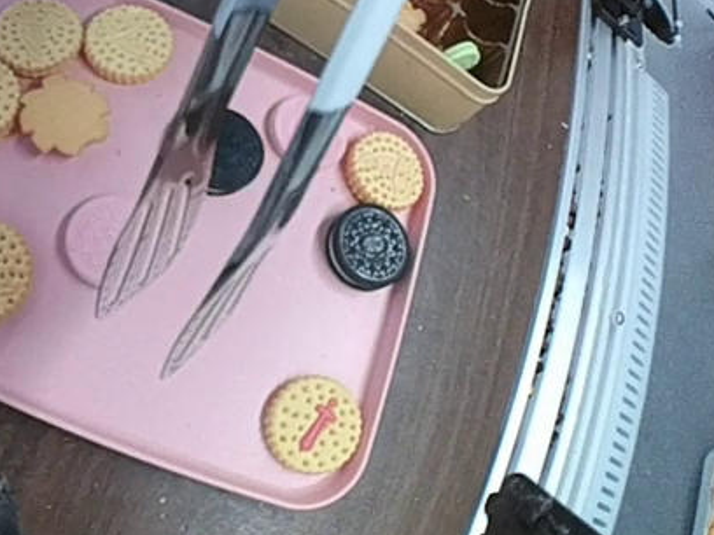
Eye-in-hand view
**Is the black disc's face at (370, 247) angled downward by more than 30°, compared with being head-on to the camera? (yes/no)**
no

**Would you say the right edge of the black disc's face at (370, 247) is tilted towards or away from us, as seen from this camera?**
away

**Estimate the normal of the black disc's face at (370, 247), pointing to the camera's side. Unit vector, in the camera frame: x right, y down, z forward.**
x=0.43, y=-0.25, z=-0.87

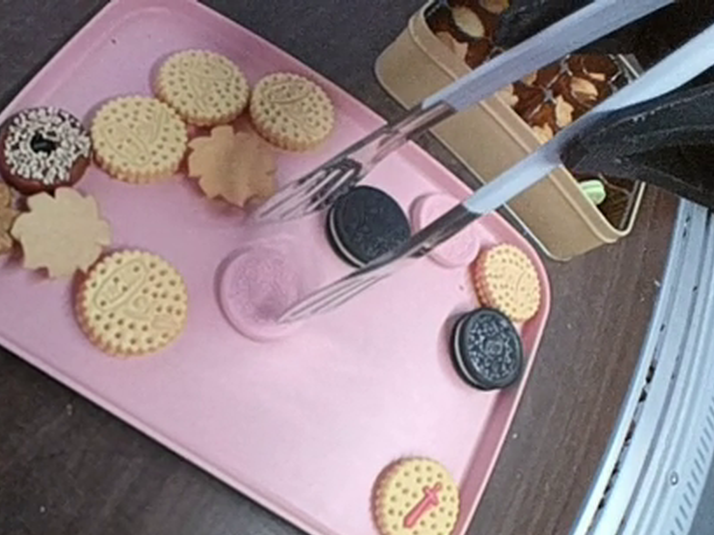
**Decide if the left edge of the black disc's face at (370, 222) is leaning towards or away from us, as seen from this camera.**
towards

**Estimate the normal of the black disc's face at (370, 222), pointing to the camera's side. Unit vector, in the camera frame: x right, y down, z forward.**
x=0.47, y=-0.27, z=-0.84

